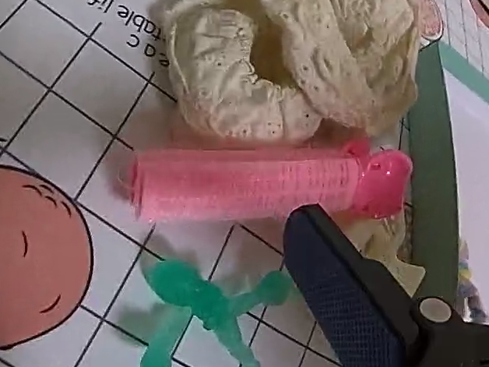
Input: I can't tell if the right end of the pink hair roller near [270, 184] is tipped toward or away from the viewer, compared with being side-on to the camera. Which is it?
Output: away from the viewer
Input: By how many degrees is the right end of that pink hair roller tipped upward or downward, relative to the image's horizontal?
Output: 0 deg
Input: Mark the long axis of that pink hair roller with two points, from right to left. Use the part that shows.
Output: [412, 180] and [126, 181]
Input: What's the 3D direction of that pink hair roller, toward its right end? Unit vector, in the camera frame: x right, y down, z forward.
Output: (0.92, 0.02, 0.40)
